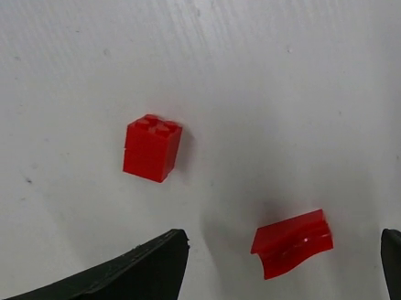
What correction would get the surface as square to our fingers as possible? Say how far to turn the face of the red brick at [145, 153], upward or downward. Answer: turn it down by 25 degrees
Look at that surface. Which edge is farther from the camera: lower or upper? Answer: lower
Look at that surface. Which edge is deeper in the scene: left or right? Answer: left
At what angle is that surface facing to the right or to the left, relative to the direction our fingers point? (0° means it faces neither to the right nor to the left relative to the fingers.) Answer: left by 4 degrees
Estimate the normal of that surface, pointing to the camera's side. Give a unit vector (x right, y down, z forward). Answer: (-0.30, 0.31, -0.90)
